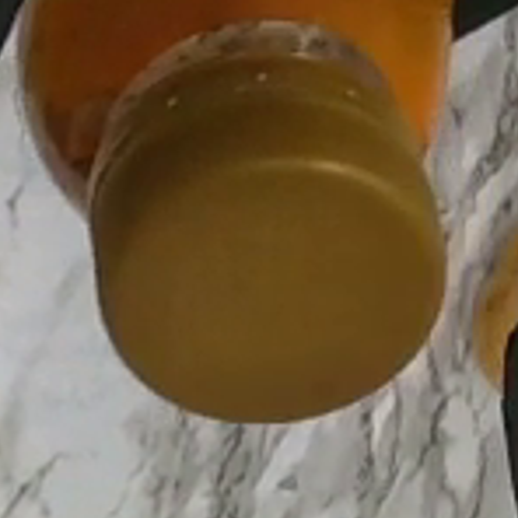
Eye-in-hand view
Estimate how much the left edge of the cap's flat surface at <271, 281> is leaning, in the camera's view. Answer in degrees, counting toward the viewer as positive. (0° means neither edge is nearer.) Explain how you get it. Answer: Normal (right, down, forward): x=0.09, y=0.57, z=-0.82
Result: 7
